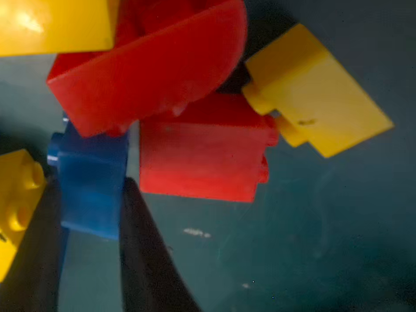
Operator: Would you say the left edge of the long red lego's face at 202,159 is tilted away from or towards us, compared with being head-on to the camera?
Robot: Towards us
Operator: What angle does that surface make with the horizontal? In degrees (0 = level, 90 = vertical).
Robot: 1 deg
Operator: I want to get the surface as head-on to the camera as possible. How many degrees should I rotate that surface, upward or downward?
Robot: Turn it 48 deg upward
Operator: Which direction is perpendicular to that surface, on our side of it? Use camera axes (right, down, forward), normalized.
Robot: x=0.17, y=0.73, z=-0.67
